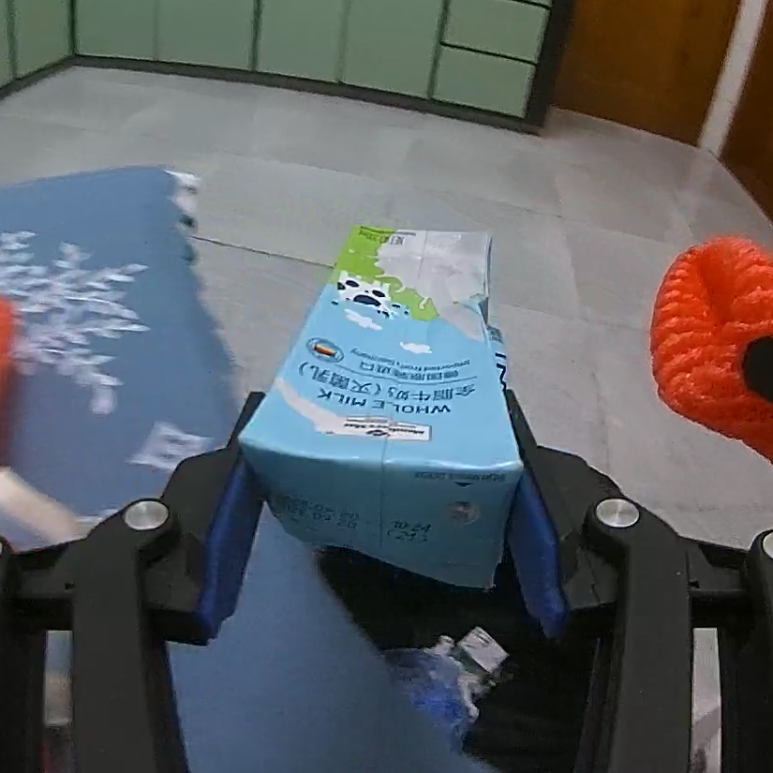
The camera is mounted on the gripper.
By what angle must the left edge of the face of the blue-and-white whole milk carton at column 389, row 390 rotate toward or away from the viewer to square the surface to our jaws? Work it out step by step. Normal (right, down, forward): (0.03, -0.83, -0.55)
Line between the fingertips: (1.00, 0.00, 0.03)
Result: turn it away from the viewer by 1 degree
